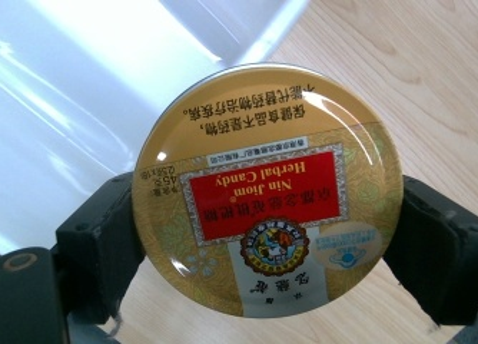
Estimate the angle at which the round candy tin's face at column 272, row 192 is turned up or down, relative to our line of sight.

down by 18 degrees

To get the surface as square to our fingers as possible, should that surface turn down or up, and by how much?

turn it down by 4 degrees

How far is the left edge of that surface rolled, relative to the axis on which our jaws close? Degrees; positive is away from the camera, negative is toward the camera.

0

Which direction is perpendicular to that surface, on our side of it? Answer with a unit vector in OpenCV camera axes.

(0.02, 0.25, -0.97)

